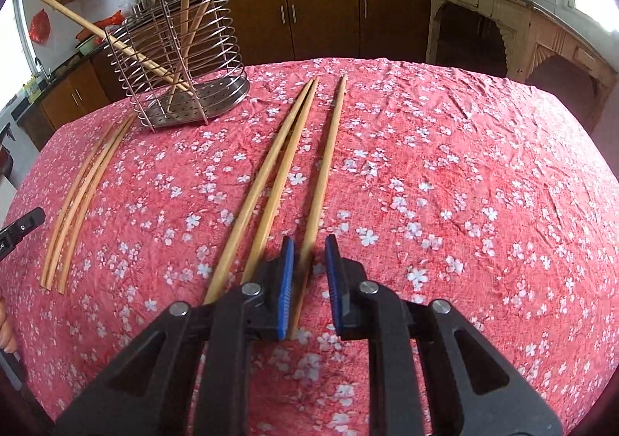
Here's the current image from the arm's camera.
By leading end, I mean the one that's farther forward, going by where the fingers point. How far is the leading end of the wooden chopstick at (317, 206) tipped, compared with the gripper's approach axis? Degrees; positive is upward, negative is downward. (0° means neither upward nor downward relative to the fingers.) 38
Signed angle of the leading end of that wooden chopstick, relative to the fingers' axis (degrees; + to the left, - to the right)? -15
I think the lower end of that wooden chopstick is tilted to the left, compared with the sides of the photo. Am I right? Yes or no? yes
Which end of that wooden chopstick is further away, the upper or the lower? the upper end
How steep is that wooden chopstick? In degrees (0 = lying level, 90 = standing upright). 1°
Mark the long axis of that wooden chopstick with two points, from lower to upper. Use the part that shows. (287, 337) and (344, 74)
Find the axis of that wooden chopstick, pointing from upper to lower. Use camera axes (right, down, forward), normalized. (-0.20, 0.85, -0.49)
